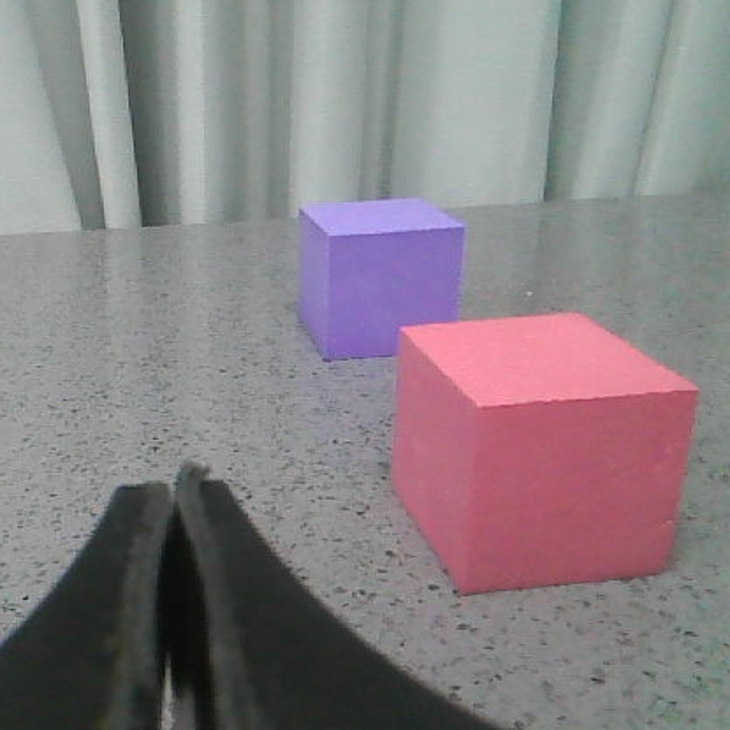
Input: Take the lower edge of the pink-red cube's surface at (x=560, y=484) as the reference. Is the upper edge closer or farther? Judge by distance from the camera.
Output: Closer
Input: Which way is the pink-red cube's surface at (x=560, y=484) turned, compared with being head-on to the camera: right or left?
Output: Right
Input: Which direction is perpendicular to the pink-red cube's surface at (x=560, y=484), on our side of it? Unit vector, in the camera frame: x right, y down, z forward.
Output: (0.27, 0.39, -0.88)
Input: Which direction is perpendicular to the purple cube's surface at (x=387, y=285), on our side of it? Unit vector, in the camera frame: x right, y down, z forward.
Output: (0.27, 0.40, -0.88)
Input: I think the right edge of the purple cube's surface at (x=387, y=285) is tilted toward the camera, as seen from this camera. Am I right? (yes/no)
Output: No
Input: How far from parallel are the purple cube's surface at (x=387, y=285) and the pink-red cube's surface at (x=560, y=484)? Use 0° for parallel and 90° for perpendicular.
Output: 0 degrees
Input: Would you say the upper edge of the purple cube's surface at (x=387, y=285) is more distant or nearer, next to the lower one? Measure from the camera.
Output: Nearer
